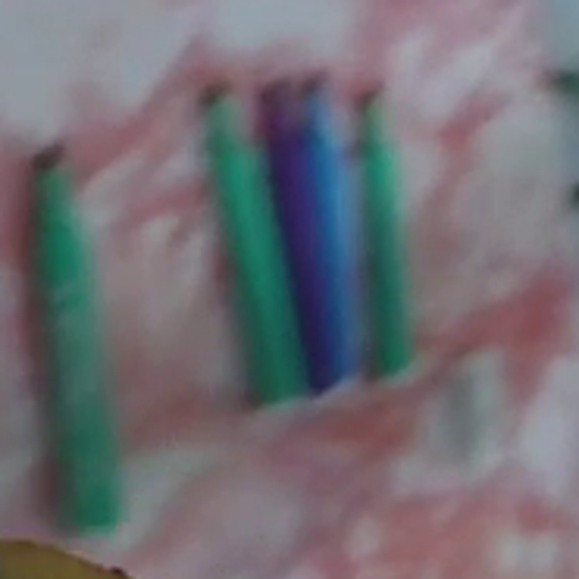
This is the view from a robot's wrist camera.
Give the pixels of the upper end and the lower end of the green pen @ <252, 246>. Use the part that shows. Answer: <216, 90> and <283, 401>
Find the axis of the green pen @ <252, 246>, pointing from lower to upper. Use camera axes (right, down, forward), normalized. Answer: x=-0.22, y=-0.95, z=-0.24
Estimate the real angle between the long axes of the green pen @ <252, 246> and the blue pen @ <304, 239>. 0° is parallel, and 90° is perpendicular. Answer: 6 degrees.
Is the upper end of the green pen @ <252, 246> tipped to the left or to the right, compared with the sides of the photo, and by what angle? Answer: 12 degrees to the left.
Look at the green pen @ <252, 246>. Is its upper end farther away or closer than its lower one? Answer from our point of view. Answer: Closer.
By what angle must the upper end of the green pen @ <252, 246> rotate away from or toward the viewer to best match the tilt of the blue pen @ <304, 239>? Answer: Turn it 5 degrees away from the viewer.
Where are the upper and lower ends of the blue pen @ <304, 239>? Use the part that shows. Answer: <277, 85> and <327, 391>
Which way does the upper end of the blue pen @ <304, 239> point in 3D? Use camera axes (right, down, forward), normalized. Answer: x=-0.18, y=-0.97, z=-0.15
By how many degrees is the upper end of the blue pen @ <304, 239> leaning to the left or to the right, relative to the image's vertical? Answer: 9 degrees to the left.
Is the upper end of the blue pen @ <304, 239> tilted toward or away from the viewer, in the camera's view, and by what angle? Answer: 6 degrees toward the viewer.
